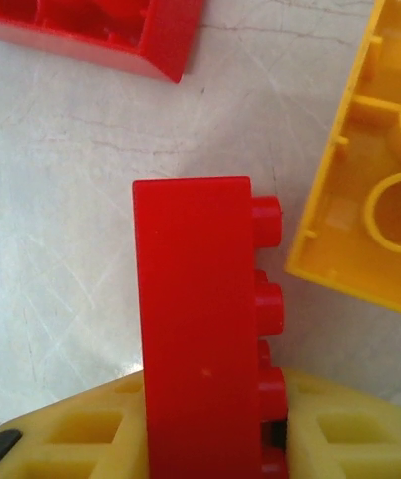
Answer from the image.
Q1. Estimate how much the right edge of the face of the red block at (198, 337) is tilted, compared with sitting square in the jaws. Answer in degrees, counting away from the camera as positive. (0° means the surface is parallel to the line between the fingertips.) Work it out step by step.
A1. Normal (right, down, forward): [-0.03, 0.08, -1.00]
Line between the fingertips: [1.00, -0.01, -0.05]
Result: 1

